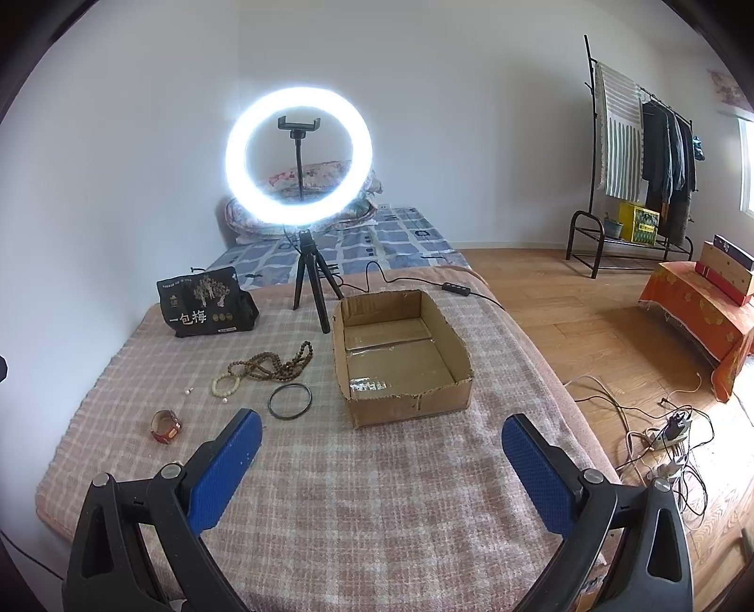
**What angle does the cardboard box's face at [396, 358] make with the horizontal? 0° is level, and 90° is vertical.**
1°.

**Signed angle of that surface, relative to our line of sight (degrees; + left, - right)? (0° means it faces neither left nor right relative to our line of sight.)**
4

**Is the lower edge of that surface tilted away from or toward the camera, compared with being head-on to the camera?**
Toward.

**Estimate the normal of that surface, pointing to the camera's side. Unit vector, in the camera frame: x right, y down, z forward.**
(-0.08, -0.87, -0.49)

